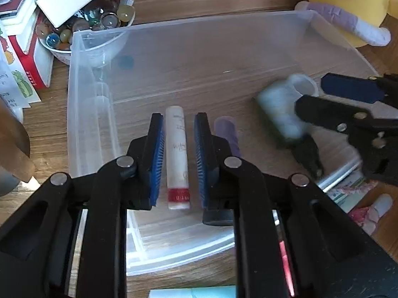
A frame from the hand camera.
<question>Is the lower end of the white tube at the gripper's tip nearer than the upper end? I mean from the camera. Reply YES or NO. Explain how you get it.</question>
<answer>Ends: lower <180, 209>; upper <173, 106>
Axis, upper to lower (right, down, forward): (0.11, 0.94, -0.32)
Result: YES</answer>
